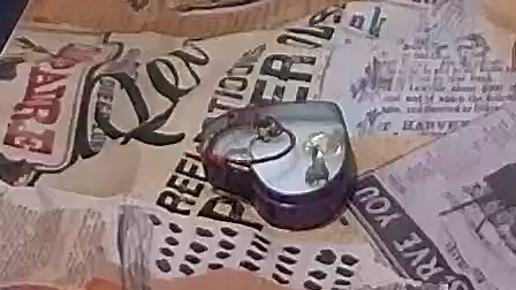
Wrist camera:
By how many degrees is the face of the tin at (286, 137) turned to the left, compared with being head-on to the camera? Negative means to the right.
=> 2
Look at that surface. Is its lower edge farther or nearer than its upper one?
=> nearer
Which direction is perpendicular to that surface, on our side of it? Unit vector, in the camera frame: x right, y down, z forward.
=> x=-0.04, y=-0.74, z=-0.67
